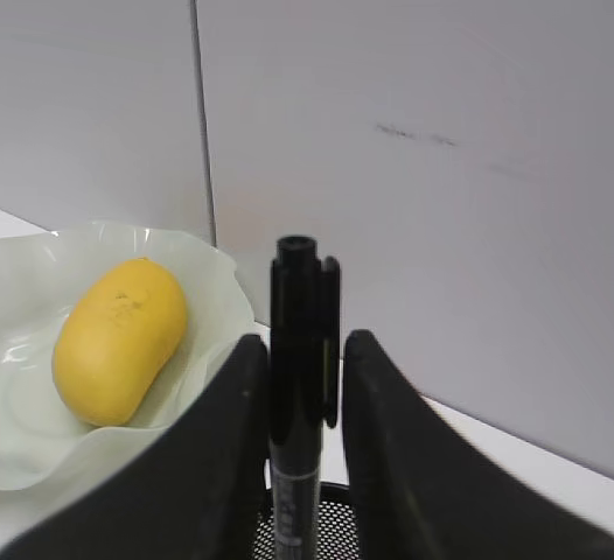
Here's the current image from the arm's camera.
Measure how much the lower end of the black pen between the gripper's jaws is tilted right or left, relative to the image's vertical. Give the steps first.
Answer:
Ends: lower (292, 559); upper (311, 236)
Result: 3 degrees left
